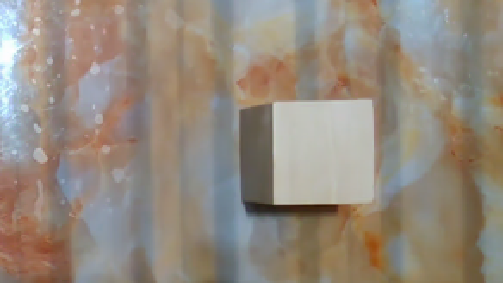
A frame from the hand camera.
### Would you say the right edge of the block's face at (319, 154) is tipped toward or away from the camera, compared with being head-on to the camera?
Away

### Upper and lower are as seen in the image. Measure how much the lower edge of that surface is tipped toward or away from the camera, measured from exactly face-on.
Toward by 2 deg

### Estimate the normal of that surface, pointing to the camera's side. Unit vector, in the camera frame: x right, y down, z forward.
x=0.33, y=-0.04, z=-0.94

